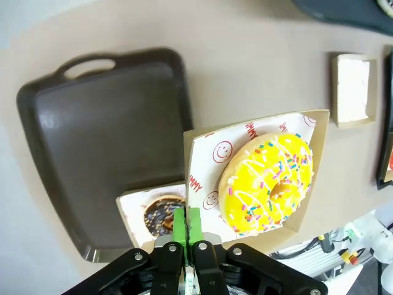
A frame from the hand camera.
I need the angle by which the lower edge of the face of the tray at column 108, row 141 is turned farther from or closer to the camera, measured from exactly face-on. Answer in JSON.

{"direction": "farther", "degrees": 19}

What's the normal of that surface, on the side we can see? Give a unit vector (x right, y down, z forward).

[0.16, 0.35, -0.92]

